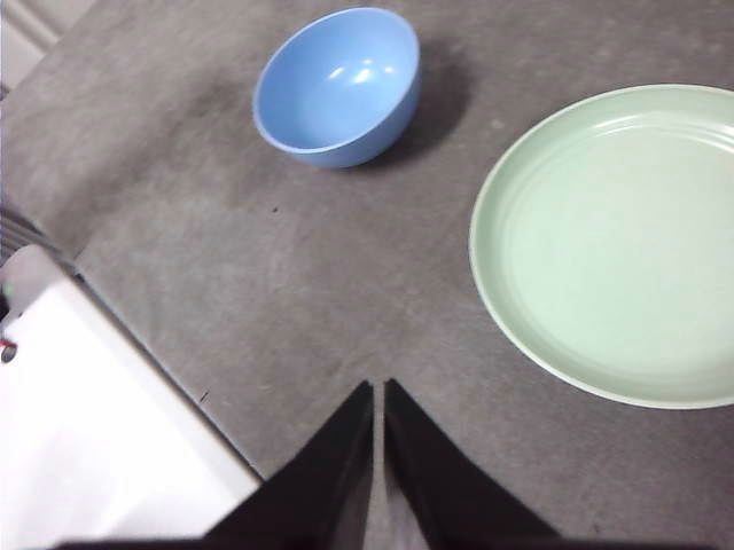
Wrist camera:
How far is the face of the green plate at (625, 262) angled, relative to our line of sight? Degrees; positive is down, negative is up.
-24
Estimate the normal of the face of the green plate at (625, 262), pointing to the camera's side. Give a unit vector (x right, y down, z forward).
[-0.36, -0.39, -0.85]
